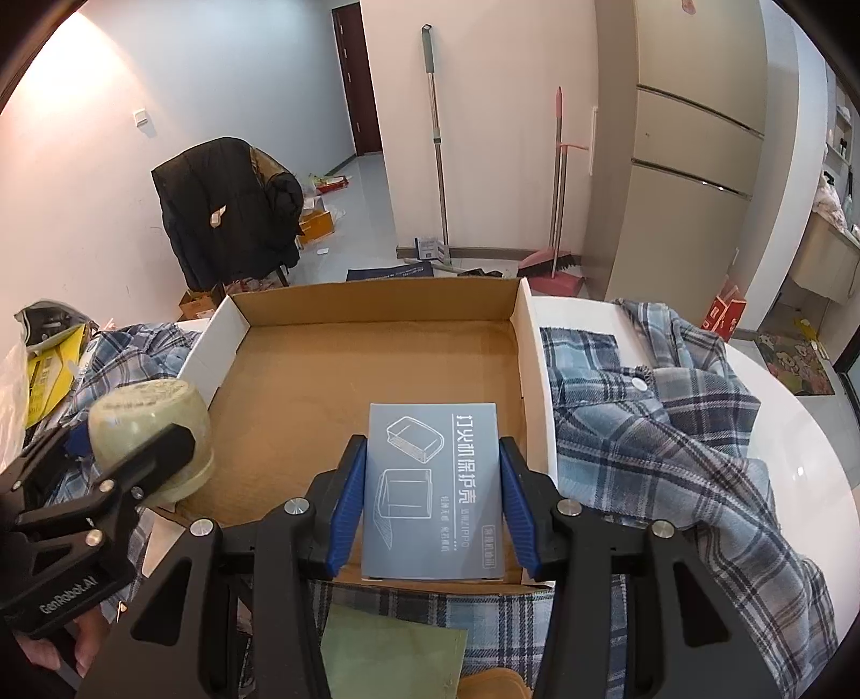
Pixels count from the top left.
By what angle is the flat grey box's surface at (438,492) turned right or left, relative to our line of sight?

left by 3 degrees

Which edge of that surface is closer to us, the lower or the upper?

the lower edge

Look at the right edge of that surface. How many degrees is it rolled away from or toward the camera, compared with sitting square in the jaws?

toward the camera by 4 degrees

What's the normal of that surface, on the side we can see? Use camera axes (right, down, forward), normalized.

x=-0.07, y=-0.57, z=-0.82

